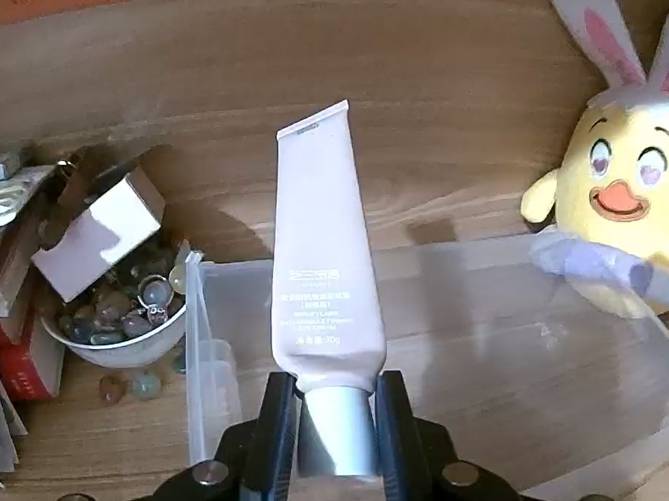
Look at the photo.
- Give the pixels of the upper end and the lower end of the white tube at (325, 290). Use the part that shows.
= (311, 103) and (341, 477)
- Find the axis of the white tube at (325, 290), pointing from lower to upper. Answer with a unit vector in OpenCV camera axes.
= x=-0.08, y=-0.78, z=0.63
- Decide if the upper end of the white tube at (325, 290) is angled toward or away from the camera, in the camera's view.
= Away
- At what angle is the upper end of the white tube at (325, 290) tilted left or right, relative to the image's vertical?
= Left by 5 degrees
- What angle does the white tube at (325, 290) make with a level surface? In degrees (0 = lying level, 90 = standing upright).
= 14 degrees
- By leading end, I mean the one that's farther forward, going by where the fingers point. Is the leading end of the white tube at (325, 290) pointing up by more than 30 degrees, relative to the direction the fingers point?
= Yes
